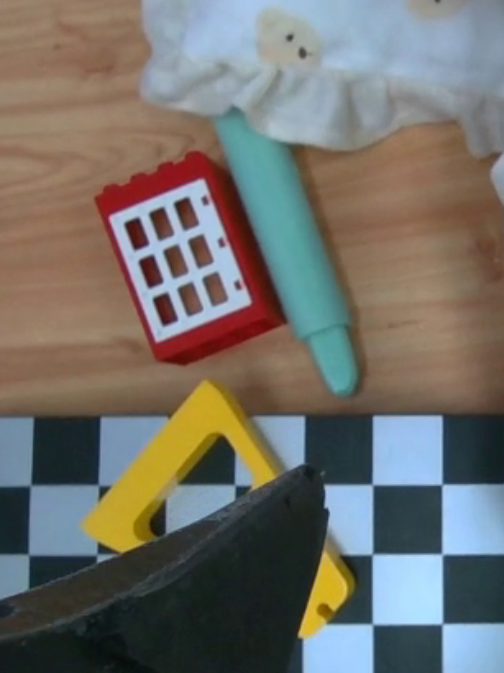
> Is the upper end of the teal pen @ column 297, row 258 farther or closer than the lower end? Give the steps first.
Ends: upper column 241, row 107; lower column 348, row 394
Axis, lower to upper (right, down, forward): x=-0.32, y=-0.93, z=0.17
Result: farther
